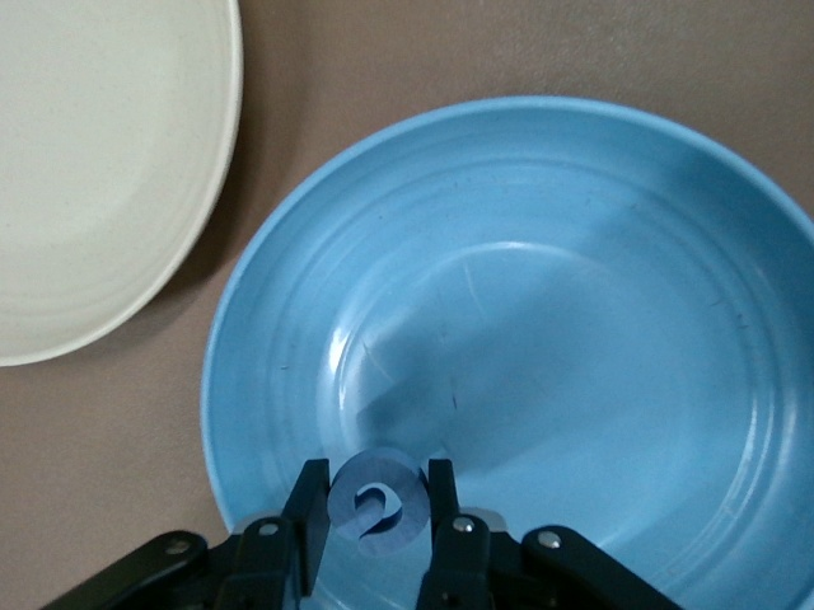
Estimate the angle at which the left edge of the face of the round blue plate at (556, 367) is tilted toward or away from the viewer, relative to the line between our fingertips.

Away from the viewer by 9°

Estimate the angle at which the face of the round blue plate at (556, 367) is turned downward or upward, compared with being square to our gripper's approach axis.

Downward by 3°

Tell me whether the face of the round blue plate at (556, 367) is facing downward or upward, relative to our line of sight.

Downward

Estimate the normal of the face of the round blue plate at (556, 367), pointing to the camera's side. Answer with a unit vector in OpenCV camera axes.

x=-0.16, y=0.17, z=-0.97

